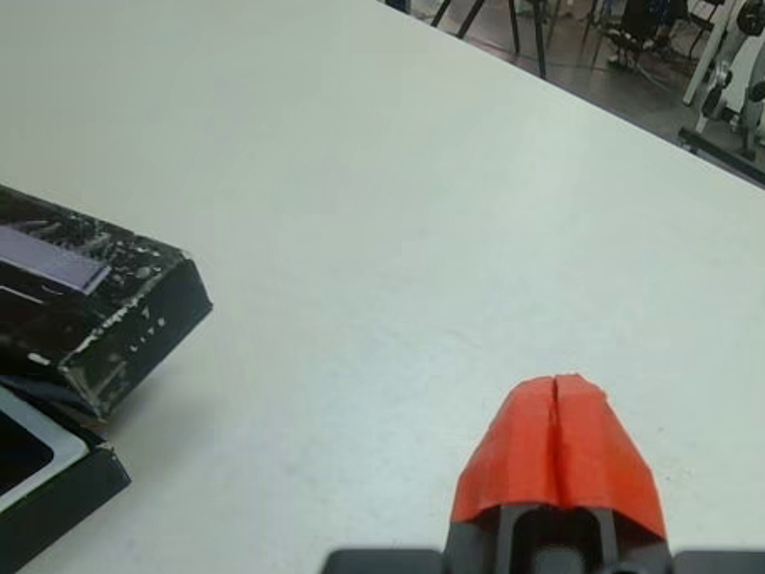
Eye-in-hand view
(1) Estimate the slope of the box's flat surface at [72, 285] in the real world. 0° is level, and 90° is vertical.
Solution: 4 degrees
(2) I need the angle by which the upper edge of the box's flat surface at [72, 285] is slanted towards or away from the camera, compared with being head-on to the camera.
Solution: Away by 51 degrees
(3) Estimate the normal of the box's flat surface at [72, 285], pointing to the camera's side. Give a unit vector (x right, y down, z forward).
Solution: [0.01, -0.76, -0.65]
